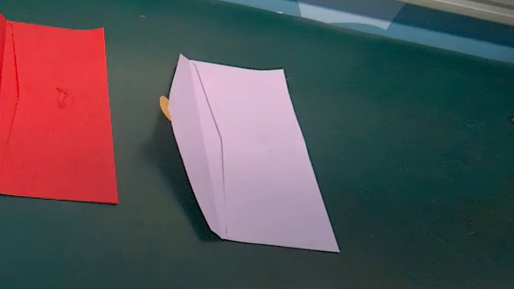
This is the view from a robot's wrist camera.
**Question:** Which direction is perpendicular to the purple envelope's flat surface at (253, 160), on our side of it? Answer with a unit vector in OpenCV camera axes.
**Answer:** x=0.48, y=-0.61, z=-0.63

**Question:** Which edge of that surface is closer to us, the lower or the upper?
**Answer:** The lower edge

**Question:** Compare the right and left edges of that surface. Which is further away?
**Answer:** The right edge

